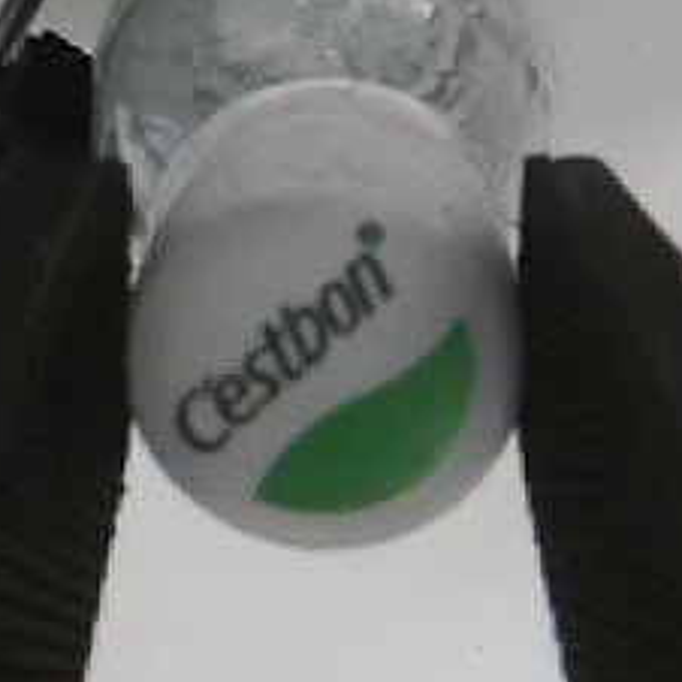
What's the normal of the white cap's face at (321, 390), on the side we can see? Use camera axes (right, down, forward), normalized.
x=0.04, y=0.37, z=-0.93
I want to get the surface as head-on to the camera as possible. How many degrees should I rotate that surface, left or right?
Turn it 1° left
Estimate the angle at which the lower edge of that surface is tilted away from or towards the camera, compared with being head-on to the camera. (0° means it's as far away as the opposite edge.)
23° away
